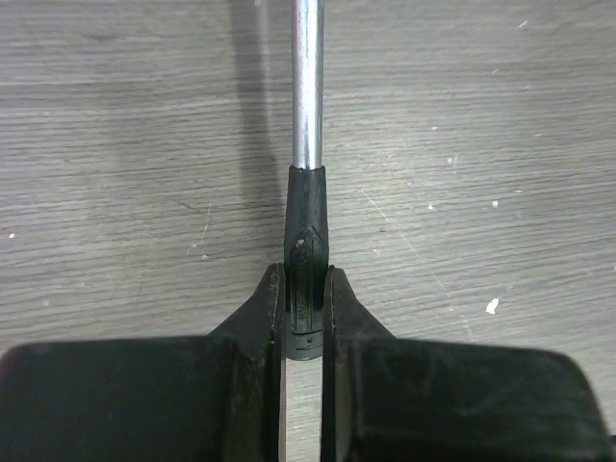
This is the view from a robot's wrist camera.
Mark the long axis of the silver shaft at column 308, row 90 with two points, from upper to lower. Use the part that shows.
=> column 310, row 0 and column 306, row 168
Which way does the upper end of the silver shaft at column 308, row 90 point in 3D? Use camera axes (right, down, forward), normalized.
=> (0.03, -0.92, -0.40)
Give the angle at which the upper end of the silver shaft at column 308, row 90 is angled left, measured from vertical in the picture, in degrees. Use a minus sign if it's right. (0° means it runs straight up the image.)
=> -2
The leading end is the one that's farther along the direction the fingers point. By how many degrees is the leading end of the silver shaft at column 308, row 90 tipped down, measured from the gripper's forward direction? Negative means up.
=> -63
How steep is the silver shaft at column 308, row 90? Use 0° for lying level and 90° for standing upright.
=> 7°
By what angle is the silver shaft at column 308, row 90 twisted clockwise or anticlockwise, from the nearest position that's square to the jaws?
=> clockwise by 1°
